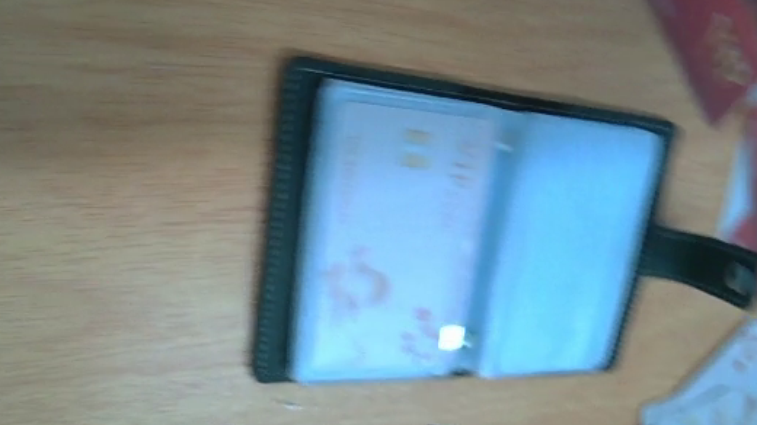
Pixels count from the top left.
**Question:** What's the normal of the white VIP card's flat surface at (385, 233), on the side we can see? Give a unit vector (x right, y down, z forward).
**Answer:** [0.36, 0.18, -0.92]

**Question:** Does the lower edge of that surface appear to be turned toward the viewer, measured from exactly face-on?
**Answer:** No

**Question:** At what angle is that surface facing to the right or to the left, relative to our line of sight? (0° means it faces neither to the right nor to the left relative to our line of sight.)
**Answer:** To the right by 22 degrees

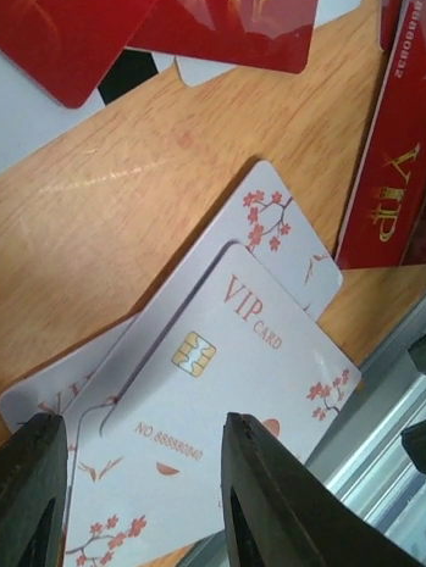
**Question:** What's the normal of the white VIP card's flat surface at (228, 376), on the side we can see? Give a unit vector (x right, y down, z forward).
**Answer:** [0.65, 0.31, -0.70]

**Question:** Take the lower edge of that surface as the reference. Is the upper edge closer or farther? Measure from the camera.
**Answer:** Closer

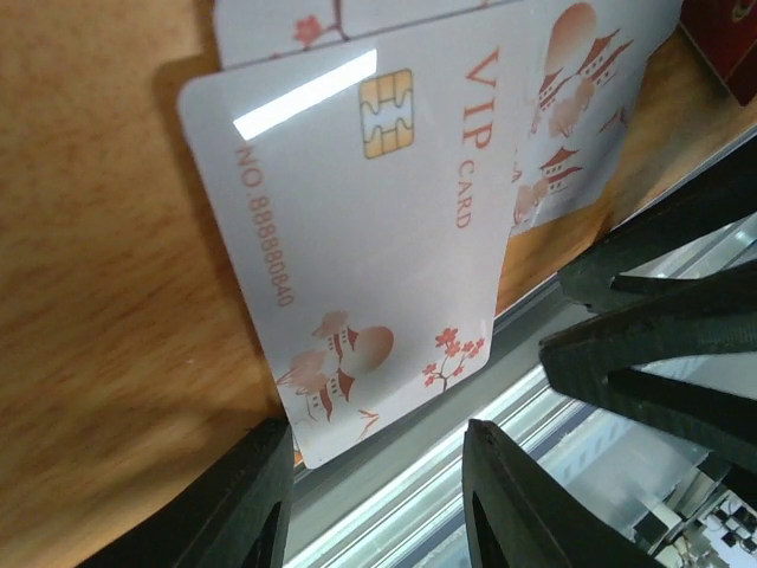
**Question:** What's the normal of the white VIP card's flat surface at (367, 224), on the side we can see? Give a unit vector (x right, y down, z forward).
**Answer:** [0.52, 0.53, -0.67]

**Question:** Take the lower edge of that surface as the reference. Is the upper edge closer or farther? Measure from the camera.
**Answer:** Closer

